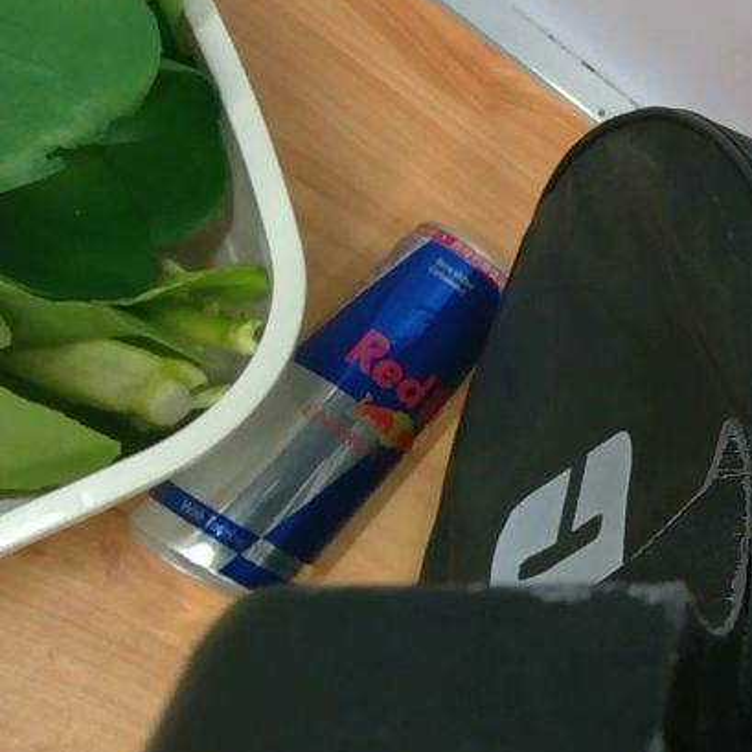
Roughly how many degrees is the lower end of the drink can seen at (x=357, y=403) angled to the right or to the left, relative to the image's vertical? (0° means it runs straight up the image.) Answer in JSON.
{"direction": "left", "degrees": 38}
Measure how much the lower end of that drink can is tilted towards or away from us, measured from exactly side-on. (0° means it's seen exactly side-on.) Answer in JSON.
{"direction": "towards", "degrees": 9}
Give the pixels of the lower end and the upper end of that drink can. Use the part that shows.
(x=214, y=587) and (x=479, y=247)
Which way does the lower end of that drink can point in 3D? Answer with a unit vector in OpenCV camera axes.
[-0.56, 0.81, -0.19]
